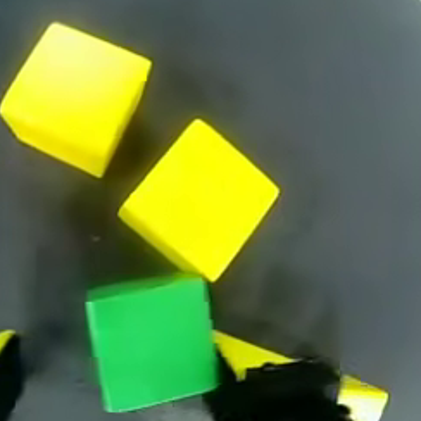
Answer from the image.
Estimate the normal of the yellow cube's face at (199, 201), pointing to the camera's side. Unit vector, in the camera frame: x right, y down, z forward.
x=0.24, y=-0.05, z=-0.97
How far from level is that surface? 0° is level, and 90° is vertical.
3 deg
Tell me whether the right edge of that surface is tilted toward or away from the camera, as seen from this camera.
Away from the camera
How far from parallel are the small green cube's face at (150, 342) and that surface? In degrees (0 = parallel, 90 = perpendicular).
5 deg
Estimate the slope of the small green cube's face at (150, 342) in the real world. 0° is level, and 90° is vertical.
2 deg
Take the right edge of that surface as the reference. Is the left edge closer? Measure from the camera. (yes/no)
Yes
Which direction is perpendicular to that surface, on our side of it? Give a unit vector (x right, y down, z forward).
x=0.30, y=-0.10, z=-0.95
